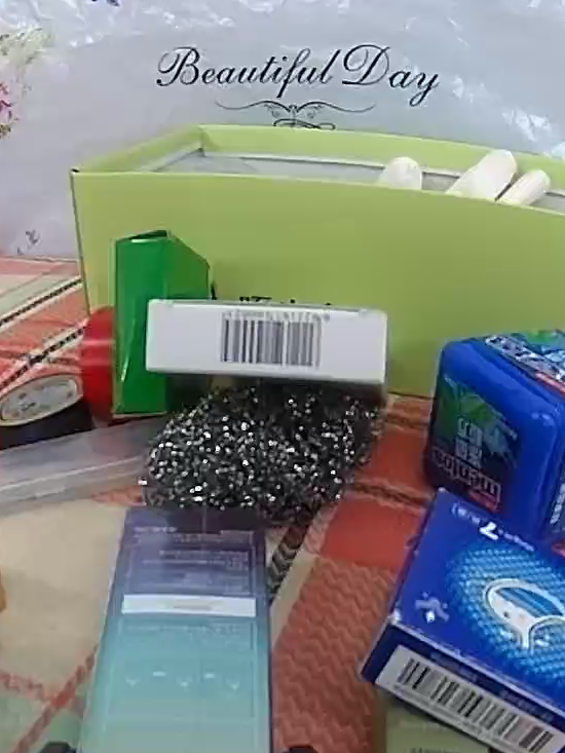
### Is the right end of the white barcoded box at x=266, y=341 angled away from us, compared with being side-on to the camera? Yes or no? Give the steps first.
Ends: right x=386, y=349; left x=146, y=337
Axis, left to right (right, down, forward): x=0.99, y=0.05, z=-0.16
Result: No

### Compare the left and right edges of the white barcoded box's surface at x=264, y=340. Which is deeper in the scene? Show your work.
Normal (right, down, forward): x=-0.15, y=-0.09, z=-0.98
Result: The left edge

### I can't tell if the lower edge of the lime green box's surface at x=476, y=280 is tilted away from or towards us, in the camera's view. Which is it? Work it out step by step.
Normal (right, down, forward): x=-0.26, y=0.44, z=-0.86
Result: Away from us

